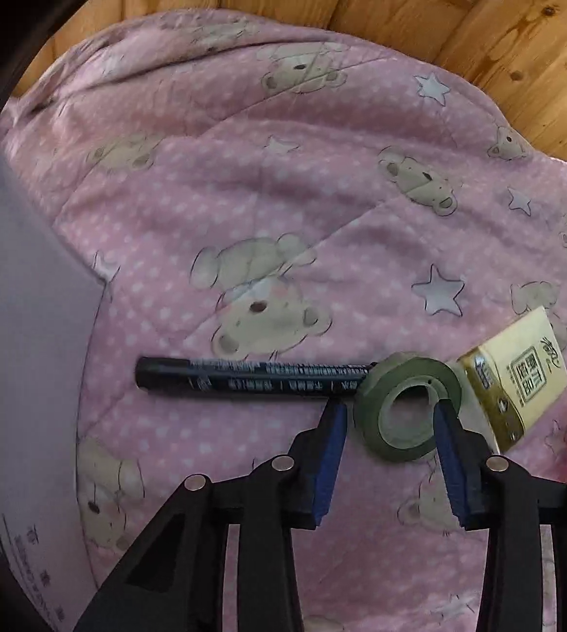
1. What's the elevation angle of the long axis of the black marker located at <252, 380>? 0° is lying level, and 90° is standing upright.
2 degrees
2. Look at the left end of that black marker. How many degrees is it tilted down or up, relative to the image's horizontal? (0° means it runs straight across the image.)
up by 2 degrees
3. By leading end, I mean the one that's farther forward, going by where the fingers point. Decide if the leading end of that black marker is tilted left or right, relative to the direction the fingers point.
right
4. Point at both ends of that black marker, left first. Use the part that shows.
<135, 373> and <373, 380>
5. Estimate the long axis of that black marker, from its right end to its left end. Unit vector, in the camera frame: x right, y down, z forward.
(-1.00, -0.06, -0.07)
